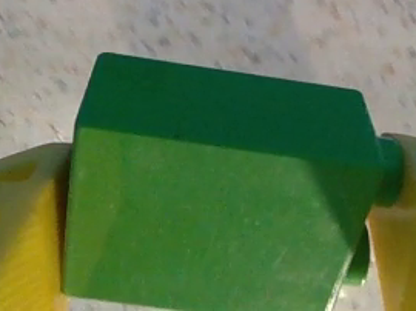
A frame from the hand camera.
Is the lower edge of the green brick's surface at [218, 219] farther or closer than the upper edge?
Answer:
farther
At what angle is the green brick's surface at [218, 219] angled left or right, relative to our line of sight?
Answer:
0°
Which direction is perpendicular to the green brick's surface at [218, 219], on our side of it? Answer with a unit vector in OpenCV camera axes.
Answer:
[-0.01, 0.66, -0.75]
